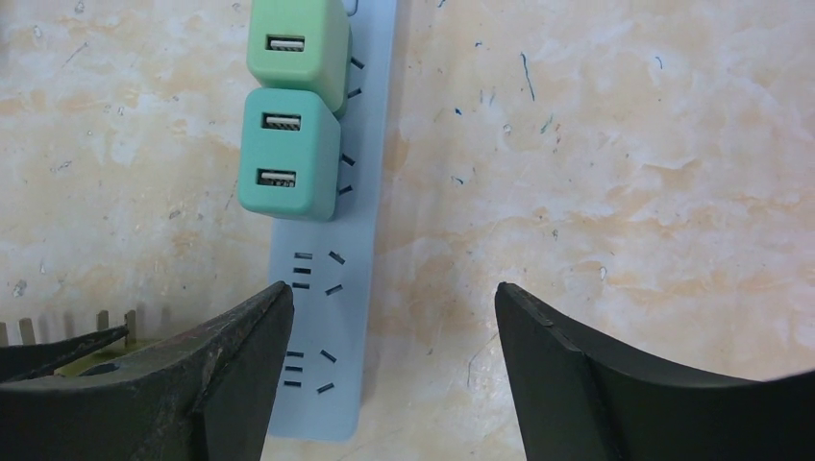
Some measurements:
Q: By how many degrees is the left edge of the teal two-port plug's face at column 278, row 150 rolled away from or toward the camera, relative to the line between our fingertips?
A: 1° away.
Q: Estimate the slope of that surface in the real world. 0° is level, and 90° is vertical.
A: 1°.
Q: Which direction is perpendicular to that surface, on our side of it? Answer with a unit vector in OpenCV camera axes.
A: [0.00, -0.01, -1.00]
